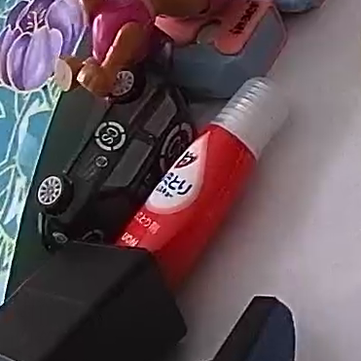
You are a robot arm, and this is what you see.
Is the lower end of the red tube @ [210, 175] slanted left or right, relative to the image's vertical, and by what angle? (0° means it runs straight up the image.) 34° left
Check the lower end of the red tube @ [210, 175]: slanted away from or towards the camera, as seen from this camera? towards
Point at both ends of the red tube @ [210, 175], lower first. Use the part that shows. [148, 269] and [276, 82]
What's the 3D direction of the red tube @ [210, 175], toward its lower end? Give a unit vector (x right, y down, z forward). x=-0.57, y=0.79, z=-0.21
